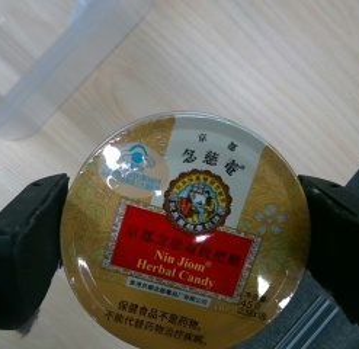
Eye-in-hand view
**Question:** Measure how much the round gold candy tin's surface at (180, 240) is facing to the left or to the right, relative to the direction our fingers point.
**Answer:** 1 deg right.

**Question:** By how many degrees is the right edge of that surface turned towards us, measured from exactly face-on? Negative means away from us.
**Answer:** -6

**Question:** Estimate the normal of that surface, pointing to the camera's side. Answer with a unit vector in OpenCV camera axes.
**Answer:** (0.10, 0.07, -0.99)

